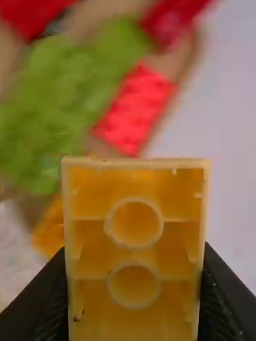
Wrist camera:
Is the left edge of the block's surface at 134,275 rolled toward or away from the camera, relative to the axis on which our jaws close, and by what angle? 1 deg toward
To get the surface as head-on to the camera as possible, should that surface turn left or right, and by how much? turn it 1 deg left
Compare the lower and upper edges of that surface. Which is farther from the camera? lower
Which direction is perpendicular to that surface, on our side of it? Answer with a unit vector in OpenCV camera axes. (0.00, 0.11, -0.99)
